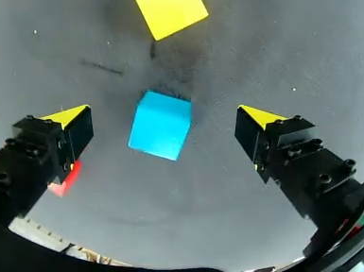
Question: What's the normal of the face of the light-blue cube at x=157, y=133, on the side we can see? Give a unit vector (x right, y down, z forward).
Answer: (-0.01, 0.49, -0.87)

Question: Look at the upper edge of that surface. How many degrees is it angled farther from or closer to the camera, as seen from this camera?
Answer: 29° closer

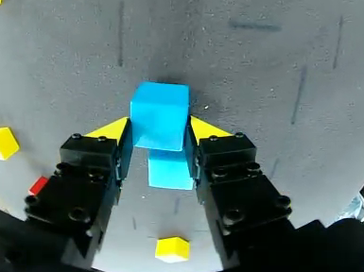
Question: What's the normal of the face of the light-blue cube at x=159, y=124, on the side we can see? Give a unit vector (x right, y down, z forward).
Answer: (-0.02, 0.56, -0.83)

